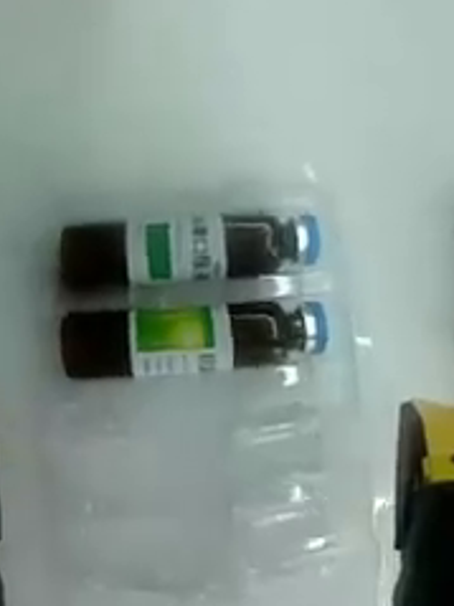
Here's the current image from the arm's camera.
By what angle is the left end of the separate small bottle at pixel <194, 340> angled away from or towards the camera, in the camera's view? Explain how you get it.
Ends: left <60, 346>; right <327, 326>
Axis, right to left (right, down, forward): [-0.99, 0.08, -0.12]
Result: Towards by 4°
